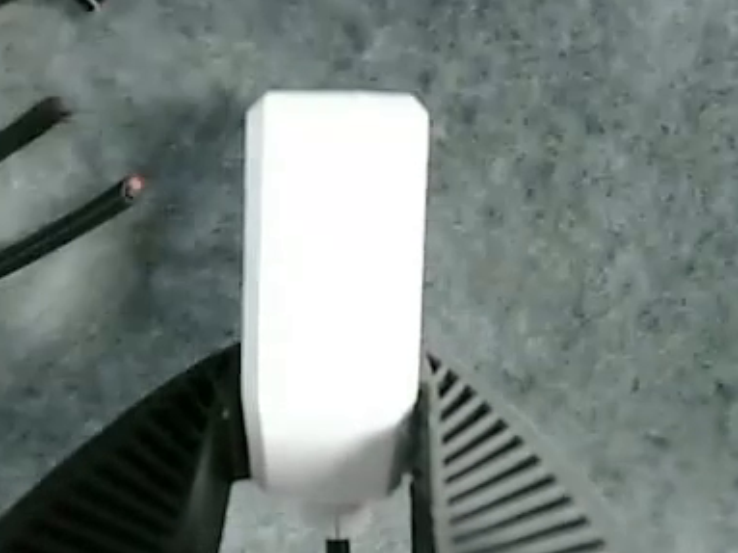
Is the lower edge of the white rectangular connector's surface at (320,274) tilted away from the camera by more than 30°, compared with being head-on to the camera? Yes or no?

no

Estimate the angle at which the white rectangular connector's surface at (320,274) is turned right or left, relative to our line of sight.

left by 3°

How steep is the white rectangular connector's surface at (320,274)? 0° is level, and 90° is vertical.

9°

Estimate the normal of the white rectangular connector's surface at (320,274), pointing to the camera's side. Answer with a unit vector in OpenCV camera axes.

[0.00, 0.28, -0.96]

